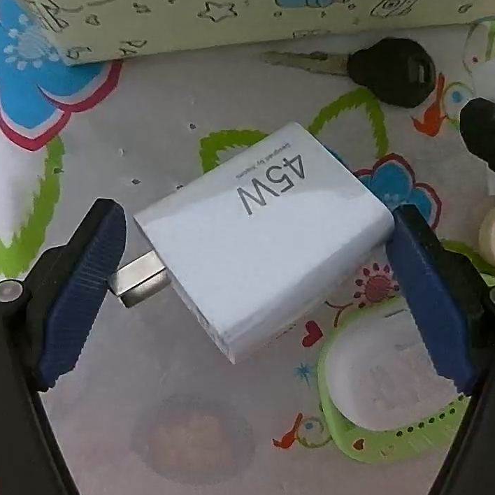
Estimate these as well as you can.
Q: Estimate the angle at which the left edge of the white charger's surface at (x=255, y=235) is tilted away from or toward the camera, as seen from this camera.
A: toward by 5 degrees
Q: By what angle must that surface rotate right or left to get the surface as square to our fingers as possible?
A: turn it left by 5 degrees
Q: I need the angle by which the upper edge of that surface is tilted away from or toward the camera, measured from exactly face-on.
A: away by 8 degrees
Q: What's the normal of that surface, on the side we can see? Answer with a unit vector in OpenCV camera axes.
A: [0.07, -0.11, -0.99]
